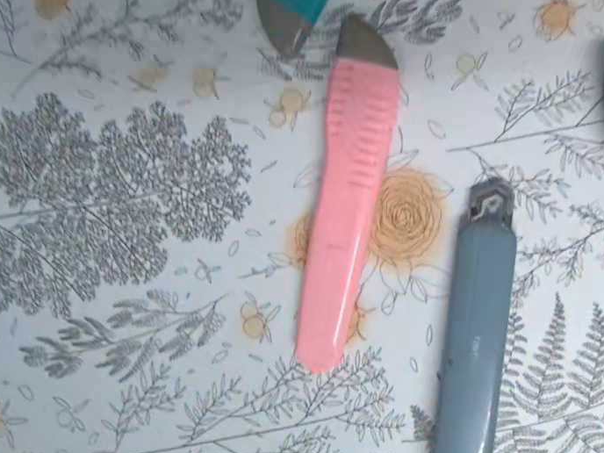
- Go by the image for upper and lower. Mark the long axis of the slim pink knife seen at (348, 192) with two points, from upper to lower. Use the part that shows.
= (375, 19) and (319, 373)
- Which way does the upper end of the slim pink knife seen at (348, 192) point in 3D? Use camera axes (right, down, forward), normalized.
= (0.15, -0.98, -0.15)
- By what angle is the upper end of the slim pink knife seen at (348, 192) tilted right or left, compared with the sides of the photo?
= right by 9 degrees
